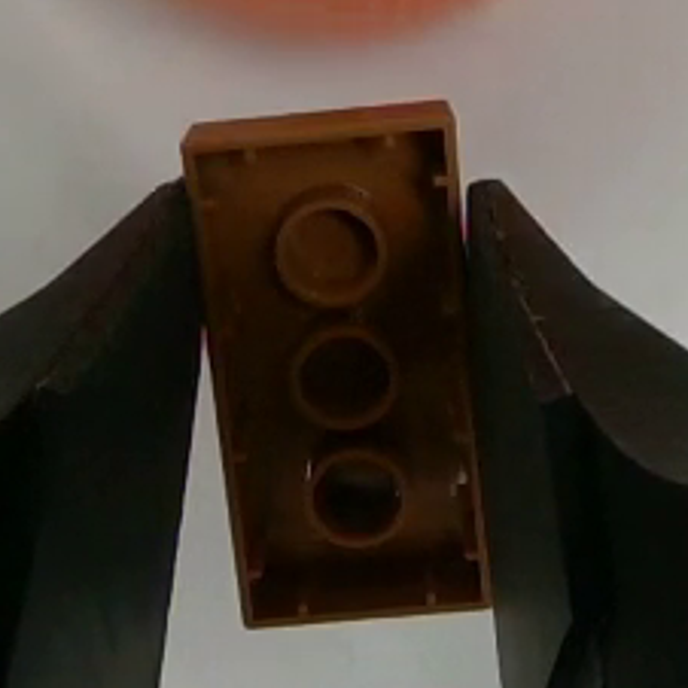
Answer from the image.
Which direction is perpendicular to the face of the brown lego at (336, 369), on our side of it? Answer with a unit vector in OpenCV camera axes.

(0.00, 0.37, -0.93)

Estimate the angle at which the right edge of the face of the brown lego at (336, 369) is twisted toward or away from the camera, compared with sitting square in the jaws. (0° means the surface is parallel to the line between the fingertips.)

away from the camera by 2 degrees

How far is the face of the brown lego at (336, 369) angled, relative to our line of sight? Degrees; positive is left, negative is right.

0

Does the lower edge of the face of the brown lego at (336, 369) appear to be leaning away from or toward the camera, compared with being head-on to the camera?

away from the camera

